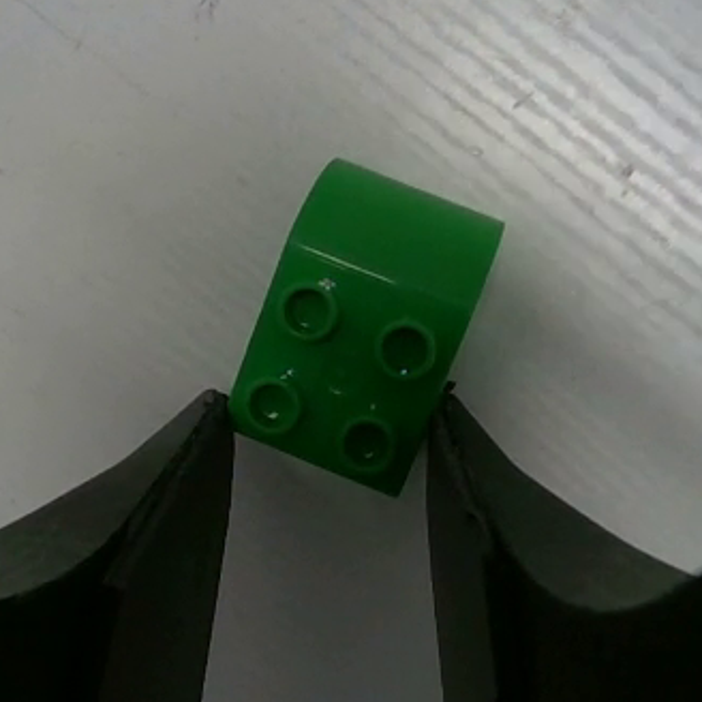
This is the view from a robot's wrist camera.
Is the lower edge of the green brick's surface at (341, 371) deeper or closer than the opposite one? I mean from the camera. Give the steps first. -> Normal (right, down, forward): (-0.14, 0.20, -0.97)
Result: deeper
